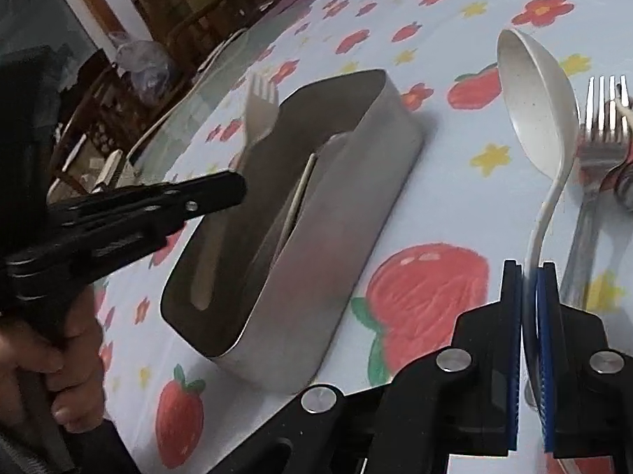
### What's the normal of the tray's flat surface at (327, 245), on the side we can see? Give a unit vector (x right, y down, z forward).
x=0.62, y=0.10, z=-0.78

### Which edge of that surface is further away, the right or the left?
The right edge.

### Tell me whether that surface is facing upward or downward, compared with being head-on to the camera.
Downward.

